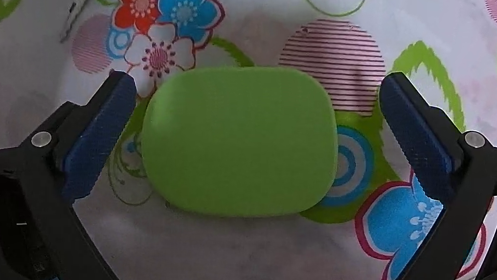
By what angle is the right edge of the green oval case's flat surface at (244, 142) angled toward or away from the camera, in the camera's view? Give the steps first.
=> Normal (right, down, forward): [-0.04, -0.07, -1.00]
Result: 3° toward
